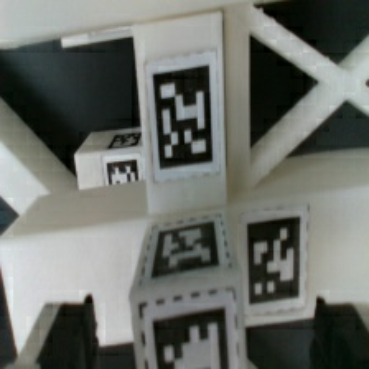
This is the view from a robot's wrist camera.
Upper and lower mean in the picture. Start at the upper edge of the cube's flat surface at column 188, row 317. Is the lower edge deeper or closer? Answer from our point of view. deeper
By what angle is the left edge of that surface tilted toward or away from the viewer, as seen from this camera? away from the viewer by 1°
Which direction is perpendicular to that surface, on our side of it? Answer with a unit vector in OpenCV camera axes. x=-0.03, y=0.27, z=-0.96
